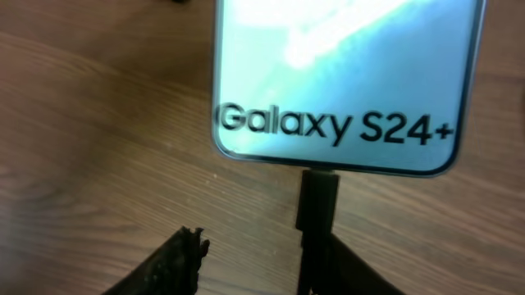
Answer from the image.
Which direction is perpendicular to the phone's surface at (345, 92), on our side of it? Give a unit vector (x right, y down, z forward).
x=-0.20, y=0.13, z=-0.97
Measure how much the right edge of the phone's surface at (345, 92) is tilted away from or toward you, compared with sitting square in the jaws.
12° toward me
